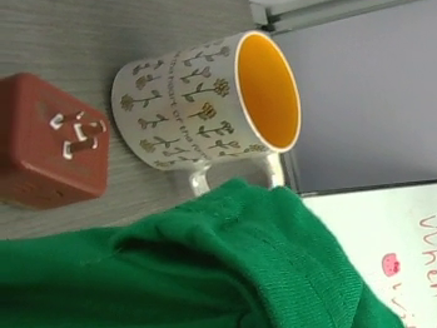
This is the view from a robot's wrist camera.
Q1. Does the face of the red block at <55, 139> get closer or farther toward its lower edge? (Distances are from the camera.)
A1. Closer.

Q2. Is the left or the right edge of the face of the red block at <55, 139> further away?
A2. The right edge.

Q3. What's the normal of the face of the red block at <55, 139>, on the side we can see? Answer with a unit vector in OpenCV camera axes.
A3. [0.78, -0.17, -0.60]

